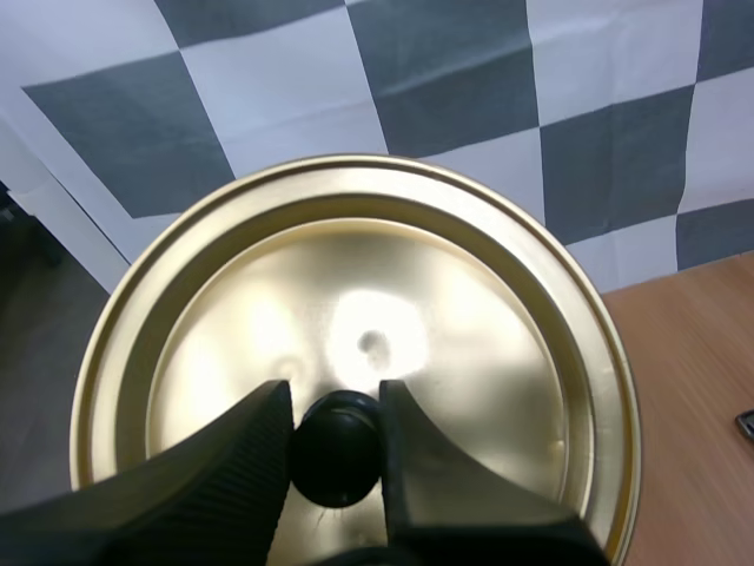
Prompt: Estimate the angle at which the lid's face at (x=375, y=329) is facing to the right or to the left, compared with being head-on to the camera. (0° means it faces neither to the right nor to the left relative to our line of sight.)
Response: 6 degrees to the left

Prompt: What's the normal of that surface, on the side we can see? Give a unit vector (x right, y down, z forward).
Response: (-0.10, -0.09, -0.99)

